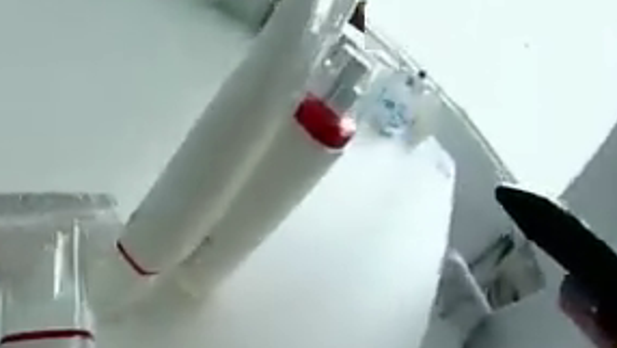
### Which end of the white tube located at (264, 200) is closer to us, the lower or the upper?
The upper end.

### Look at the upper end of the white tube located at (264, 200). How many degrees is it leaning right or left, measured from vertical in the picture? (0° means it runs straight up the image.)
38 degrees right.

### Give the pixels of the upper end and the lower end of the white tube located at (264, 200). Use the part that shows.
(335, 106) and (188, 292)

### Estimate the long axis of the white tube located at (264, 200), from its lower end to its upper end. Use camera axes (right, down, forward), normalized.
[0.60, -0.70, -0.37]

